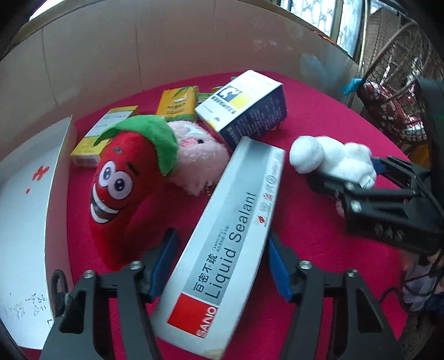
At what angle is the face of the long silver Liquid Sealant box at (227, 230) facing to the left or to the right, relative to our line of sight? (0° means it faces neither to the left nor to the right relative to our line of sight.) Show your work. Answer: Normal (right, down, forward): (0.07, -0.61, -0.79)
Result: Right by 6°
